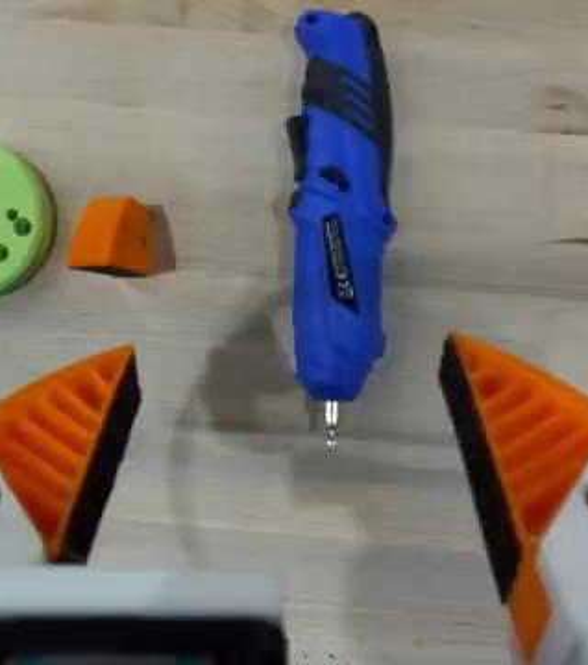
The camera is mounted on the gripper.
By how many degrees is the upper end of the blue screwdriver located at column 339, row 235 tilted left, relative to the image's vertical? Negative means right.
-2
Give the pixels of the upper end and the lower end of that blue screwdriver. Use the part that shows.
column 347, row 9 and column 330, row 444
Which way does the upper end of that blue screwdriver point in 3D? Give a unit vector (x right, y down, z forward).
(0.04, -1.00, 0.03)
